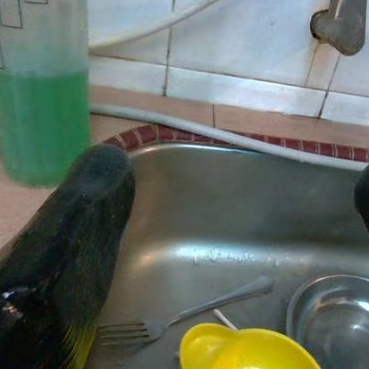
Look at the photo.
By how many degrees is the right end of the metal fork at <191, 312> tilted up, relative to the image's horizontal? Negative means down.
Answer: 21
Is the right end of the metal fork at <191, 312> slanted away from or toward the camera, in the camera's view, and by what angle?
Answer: away from the camera by 27°
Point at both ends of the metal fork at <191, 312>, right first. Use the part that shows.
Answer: <273, 280> and <100, 347>
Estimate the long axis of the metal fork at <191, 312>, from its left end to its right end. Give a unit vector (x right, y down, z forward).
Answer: (0.86, -0.12, 0.49)
